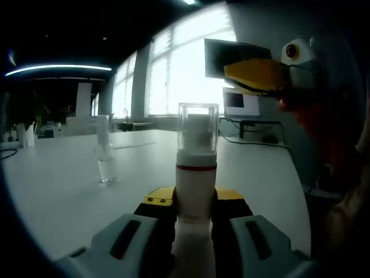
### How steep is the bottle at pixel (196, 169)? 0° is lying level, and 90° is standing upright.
87°

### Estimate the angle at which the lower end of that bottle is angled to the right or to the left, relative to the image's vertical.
To the left by 2°

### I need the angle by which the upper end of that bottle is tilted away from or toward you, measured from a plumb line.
Away from me by 3°

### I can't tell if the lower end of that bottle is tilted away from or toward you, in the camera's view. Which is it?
Away from me

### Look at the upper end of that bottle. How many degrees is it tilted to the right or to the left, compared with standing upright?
To the right by 1°

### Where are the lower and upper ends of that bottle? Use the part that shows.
(193, 235) and (197, 103)

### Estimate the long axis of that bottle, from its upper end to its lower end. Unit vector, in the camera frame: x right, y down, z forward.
x=-0.01, y=1.00, z=0.09

